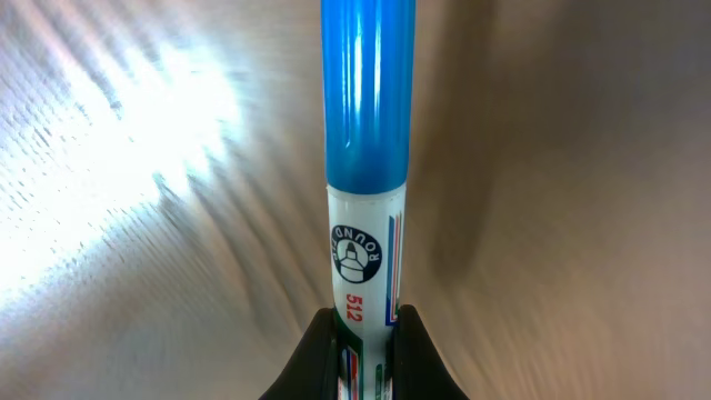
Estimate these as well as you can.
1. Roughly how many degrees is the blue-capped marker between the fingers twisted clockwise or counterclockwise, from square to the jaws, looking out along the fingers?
Counterclockwise by 1°
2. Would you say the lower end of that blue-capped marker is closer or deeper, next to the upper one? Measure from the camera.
Deeper
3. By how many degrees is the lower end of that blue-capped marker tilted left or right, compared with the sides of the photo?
0°
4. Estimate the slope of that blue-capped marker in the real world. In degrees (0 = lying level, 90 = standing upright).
5°
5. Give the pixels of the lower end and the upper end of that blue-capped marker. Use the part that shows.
<365, 399> and <366, 0>
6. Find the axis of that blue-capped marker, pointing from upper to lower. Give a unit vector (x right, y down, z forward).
[0.01, 0.93, 0.36]
